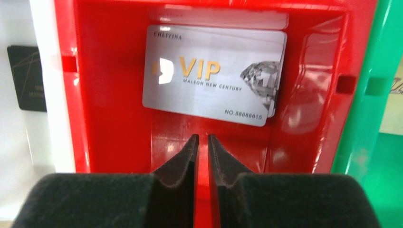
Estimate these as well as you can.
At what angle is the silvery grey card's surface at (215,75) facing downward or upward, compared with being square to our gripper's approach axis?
34 degrees up.

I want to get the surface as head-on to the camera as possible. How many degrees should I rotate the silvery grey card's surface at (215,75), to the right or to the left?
Turn it 4 degrees right.

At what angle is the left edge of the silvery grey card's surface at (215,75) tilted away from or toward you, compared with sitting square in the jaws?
7 degrees away.

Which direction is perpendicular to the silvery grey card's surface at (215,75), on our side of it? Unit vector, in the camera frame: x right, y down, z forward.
x=-0.14, y=0.27, z=-0.95

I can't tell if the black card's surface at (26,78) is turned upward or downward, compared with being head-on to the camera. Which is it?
Down.

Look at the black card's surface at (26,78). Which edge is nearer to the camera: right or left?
Right.

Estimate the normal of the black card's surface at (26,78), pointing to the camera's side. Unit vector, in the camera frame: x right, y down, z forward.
x=-0.13, y=0.26, z=-0.96

